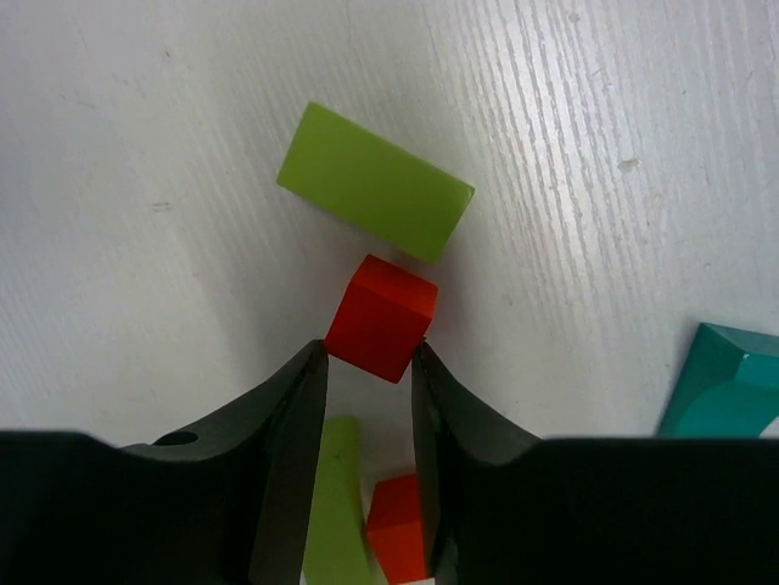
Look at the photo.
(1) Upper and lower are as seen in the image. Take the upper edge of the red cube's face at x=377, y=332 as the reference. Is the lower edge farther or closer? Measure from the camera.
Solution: Farther
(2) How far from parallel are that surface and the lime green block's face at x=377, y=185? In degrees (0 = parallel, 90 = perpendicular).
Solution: 3 degrees
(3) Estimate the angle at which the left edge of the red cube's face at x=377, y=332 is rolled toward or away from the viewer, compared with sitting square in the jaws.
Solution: Away by 6 degrees
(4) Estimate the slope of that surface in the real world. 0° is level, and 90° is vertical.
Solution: 1 degree
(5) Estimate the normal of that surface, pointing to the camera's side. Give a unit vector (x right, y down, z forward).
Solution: x=-0.12, y=0.25, z=-0.96
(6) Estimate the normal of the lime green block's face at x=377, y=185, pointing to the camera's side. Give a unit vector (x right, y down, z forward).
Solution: x=-0.13, y=0.29, z=-0.95
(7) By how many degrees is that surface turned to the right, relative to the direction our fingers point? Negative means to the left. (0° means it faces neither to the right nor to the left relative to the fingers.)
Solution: -9
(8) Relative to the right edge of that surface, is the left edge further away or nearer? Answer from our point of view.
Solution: Further away
